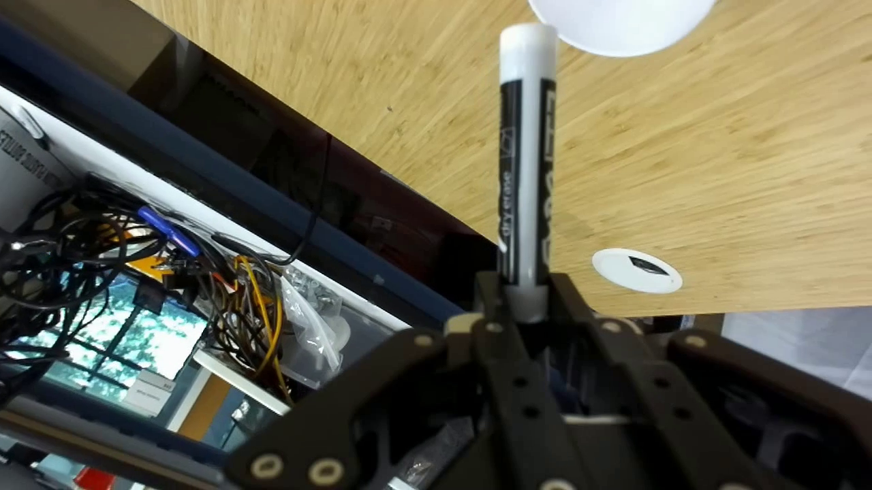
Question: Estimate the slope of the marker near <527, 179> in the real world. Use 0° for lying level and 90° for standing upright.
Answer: 50°

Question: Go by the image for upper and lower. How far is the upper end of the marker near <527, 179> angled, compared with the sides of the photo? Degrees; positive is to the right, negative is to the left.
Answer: 1

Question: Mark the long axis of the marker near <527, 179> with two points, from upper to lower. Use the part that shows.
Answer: <529, 23> and <524, 322>

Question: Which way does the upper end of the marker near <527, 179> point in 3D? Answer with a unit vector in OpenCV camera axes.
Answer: [-0.02, -0.98, -0.19]

